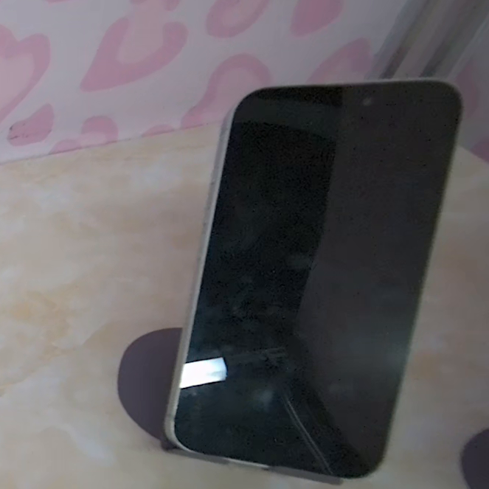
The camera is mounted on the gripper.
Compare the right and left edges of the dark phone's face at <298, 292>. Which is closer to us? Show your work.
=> Normal (right, down, forward): x=0.33, y=-0.19, z=-0.92
Result: Left.
